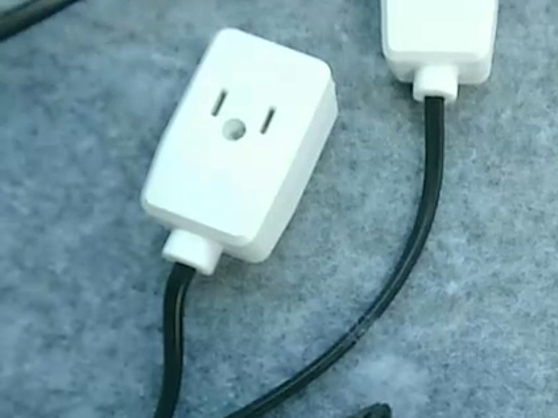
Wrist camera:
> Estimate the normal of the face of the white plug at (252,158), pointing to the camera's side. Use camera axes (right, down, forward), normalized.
(-0.16, -0.40, -0.90)
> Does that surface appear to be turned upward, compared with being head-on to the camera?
yes
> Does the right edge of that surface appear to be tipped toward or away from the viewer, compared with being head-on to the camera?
toward
